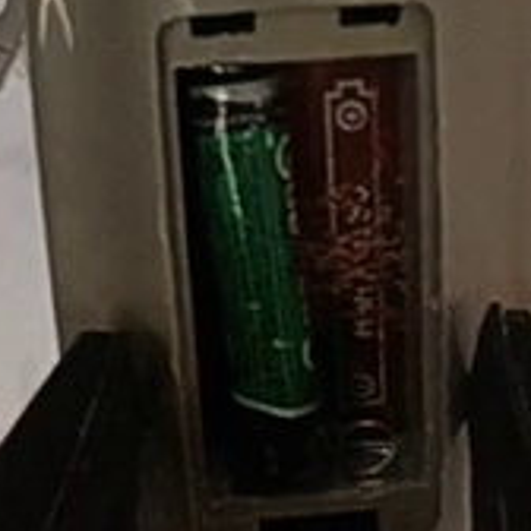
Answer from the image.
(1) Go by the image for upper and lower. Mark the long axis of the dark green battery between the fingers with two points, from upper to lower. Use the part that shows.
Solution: (231, 68) and (276, 422)
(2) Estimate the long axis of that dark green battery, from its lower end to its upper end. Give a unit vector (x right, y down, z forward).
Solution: [-0.11, -0.93, -0.34]
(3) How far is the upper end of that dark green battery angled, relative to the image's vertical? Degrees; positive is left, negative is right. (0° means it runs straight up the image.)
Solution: 7
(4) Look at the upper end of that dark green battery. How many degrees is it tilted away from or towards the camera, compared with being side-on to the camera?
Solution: 19° towards
